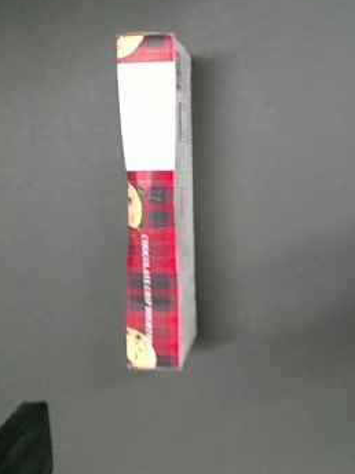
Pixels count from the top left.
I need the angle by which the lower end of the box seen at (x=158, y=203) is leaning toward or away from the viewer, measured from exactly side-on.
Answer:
Away by 5 deg
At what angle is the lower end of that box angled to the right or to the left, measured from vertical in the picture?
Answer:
Right by 1 deg
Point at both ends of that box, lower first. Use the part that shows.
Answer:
(x=161, y=369) and (x=155, y=33)
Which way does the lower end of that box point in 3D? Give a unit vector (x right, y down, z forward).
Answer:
(0.01, 0.99, 0.14)
